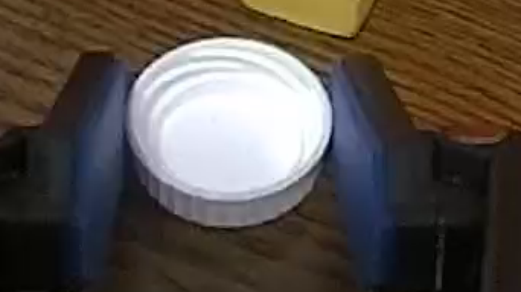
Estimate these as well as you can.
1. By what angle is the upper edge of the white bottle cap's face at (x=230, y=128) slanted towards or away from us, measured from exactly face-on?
away by 36°
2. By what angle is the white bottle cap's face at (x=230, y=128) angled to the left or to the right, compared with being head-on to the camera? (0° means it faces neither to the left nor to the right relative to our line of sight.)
right by 3°
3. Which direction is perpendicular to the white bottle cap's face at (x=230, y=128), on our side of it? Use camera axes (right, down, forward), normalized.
x=0.06, y=-0.57, z=-0.82
